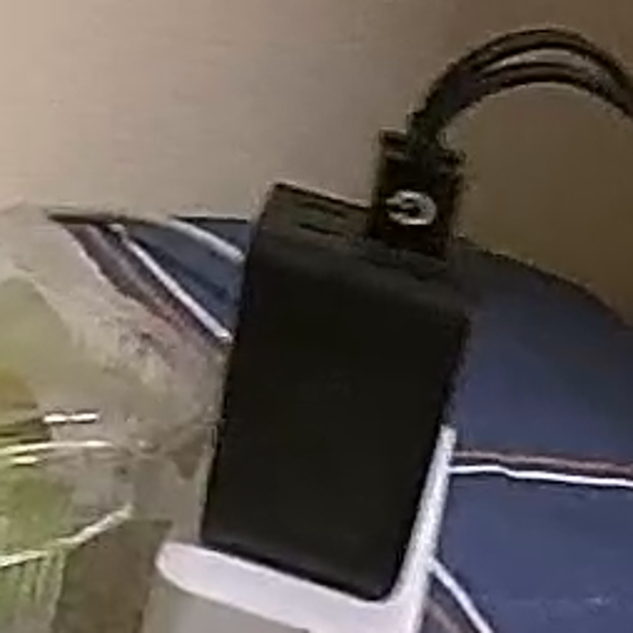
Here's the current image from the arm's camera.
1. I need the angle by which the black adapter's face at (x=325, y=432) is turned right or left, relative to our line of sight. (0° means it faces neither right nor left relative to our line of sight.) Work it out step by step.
Normal (right, down, forward): [-0.10, 0.35, -0.93]
Result: 7° left
